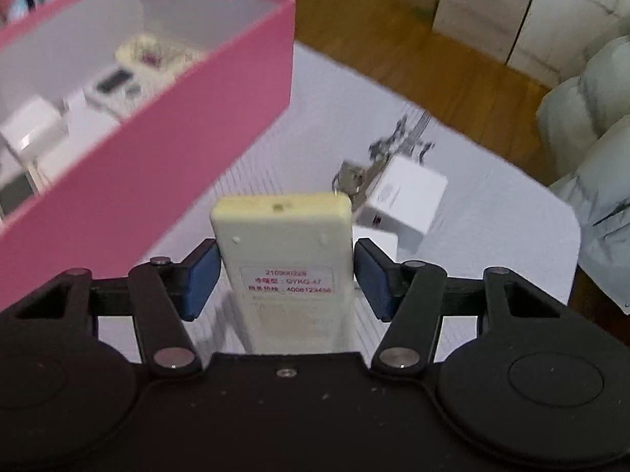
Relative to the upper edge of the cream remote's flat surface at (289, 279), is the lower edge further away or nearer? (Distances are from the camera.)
Further away.
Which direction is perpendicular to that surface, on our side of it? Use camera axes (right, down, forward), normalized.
[-0.03, 0.60, -0.80]
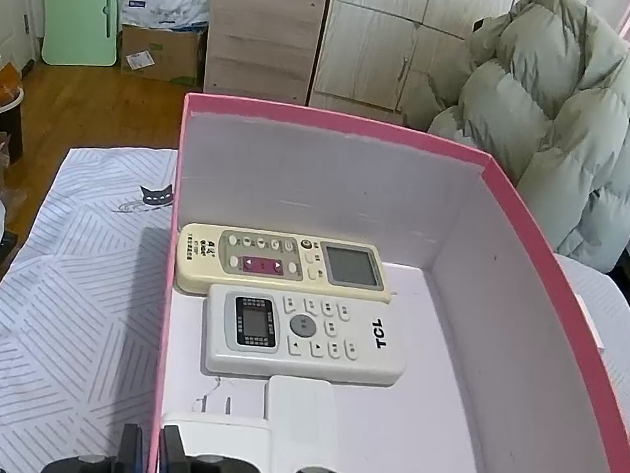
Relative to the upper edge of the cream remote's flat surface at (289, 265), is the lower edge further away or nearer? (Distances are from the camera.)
Nearer.
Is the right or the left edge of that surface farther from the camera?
Right.
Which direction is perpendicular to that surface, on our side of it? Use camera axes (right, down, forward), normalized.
[0.30, -0.71, -0.63]
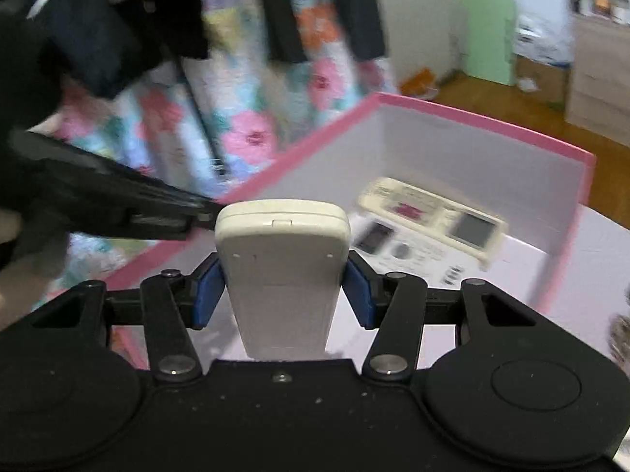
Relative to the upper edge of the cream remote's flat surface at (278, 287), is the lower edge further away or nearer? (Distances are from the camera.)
Further away.
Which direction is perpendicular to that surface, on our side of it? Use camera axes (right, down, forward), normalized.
[0.04, 0.68, -0.74]
